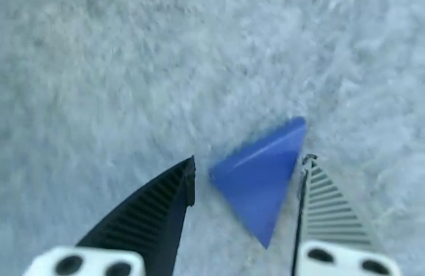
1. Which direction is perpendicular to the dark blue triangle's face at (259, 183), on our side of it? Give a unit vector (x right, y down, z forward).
[0.01, 0.44, -0.90]
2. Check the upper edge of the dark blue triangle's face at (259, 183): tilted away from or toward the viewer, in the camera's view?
toward the viewer
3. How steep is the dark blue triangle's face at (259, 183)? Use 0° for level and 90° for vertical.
2 deg
